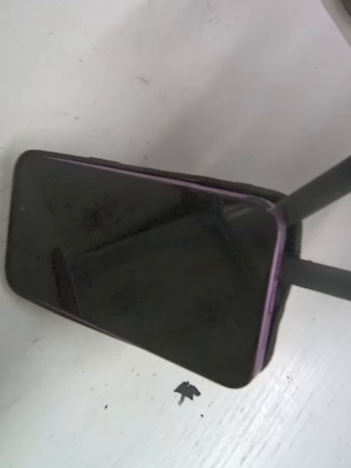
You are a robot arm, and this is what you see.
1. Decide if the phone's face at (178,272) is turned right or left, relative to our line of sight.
Left
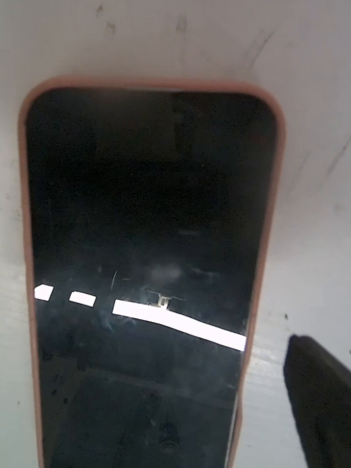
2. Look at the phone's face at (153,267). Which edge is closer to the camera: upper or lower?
Upper
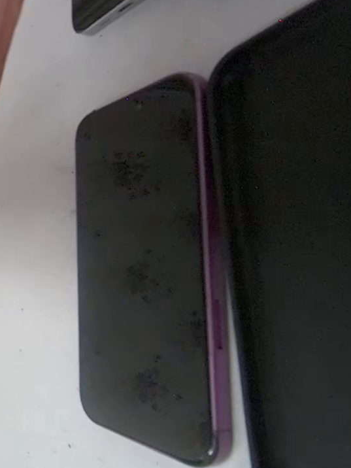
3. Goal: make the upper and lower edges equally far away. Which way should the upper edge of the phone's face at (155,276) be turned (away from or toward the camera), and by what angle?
Turn it 2° toward the camera
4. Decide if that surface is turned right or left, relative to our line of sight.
Left
